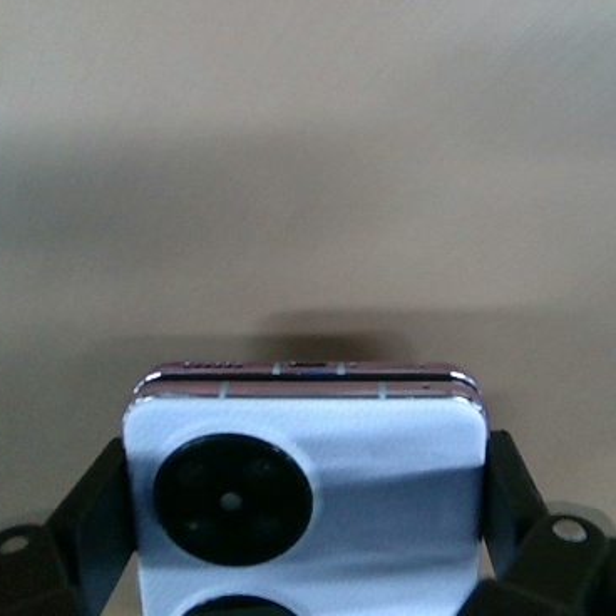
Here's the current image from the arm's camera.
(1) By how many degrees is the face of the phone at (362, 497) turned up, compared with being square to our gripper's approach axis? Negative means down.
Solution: -5
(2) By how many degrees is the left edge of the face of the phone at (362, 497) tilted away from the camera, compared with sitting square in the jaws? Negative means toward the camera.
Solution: 0
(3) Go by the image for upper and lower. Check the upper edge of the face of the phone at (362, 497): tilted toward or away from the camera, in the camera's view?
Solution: toward
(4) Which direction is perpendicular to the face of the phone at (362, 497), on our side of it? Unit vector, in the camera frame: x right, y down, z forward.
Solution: (-0.05, 0.33, -0.94)
